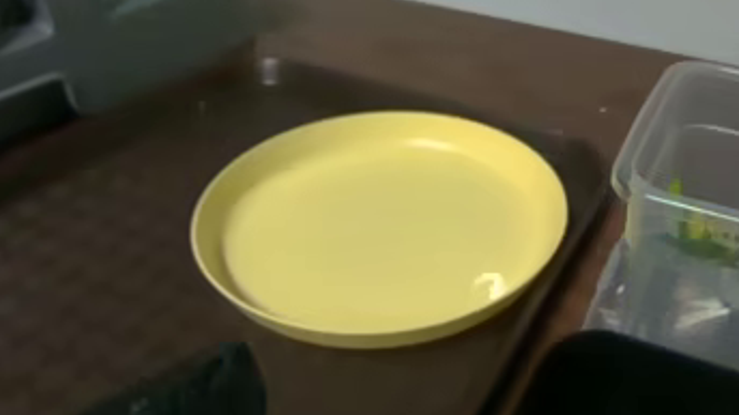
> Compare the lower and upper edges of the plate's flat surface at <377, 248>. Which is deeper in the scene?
The upper edge.
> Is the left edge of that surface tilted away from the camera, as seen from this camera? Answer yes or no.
Yes.
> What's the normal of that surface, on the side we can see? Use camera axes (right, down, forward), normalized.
x=-0.09, y=-0.78, z=-0.62
